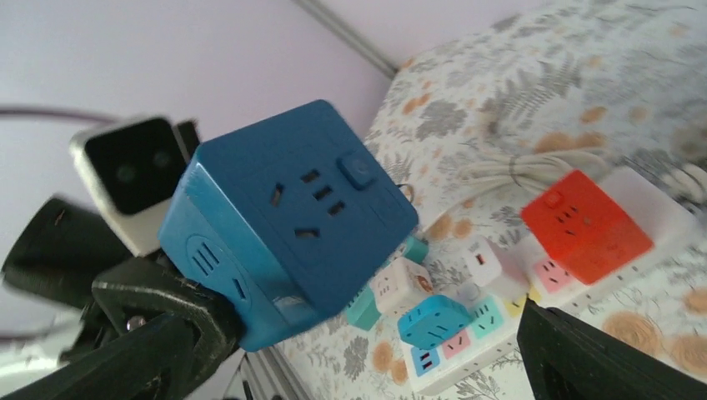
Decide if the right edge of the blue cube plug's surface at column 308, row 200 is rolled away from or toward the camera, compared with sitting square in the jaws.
Away from the camera
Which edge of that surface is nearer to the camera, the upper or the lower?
The lower edge
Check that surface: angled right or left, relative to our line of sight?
Right
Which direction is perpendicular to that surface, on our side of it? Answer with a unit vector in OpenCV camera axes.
(0.45, -0.38, -0.81)
